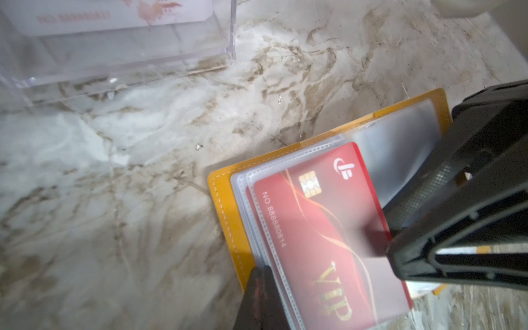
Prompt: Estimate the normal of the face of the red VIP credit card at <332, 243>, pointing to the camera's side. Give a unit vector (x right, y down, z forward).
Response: x=0.05, y=-0.07, z=-1.00

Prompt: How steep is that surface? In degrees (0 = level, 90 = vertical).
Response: 21°

